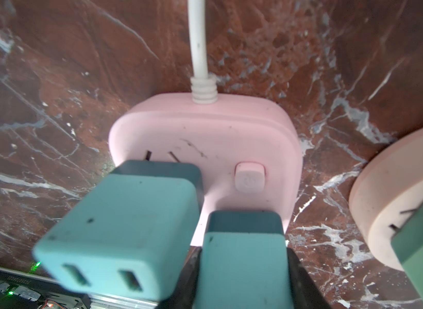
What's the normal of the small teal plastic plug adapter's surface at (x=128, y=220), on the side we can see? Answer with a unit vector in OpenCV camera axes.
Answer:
[-0.02, -0.82, -0.57]
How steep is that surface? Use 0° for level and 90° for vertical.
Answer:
90°
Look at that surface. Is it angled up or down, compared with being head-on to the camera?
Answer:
up
